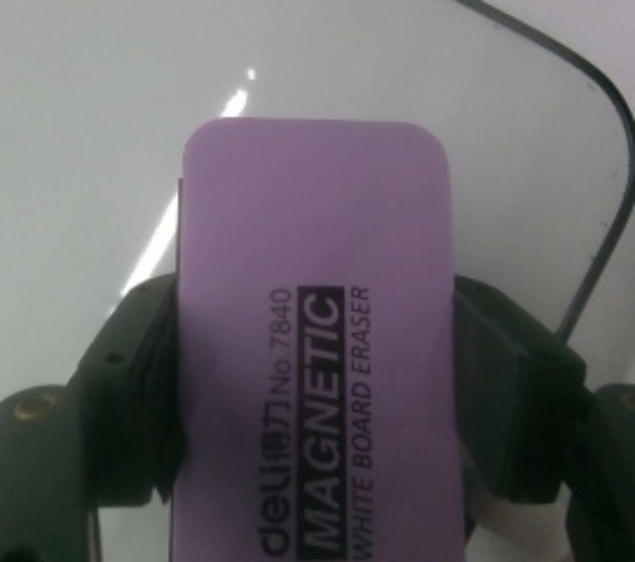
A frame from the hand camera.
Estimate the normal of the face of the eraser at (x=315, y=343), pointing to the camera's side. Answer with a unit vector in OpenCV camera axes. [0.13, -0.13, -0.98]
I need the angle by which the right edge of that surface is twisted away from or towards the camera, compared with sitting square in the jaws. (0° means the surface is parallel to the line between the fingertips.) Away by 1 degree.
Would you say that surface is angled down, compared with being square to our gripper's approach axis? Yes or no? No.
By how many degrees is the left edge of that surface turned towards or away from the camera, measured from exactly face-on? Towards by 7 degrees.
